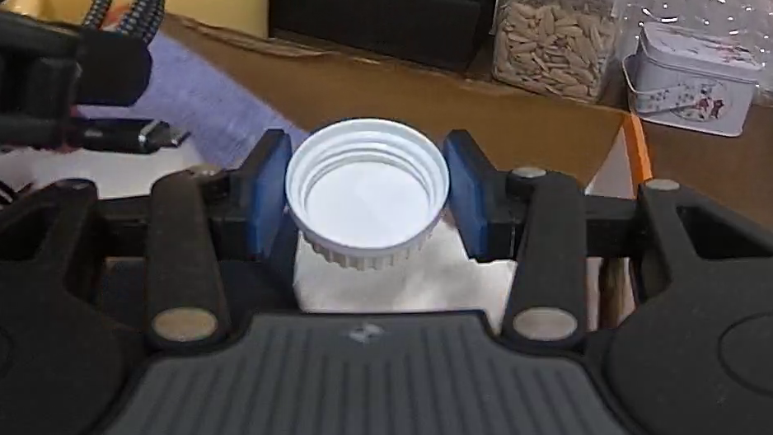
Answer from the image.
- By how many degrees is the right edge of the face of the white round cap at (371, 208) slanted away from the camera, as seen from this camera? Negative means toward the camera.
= 1
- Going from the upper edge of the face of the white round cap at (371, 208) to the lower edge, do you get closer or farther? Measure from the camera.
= Closer.
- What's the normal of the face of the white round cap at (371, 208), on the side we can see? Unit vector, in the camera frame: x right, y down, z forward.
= [0.04, -0.51, -0.86]
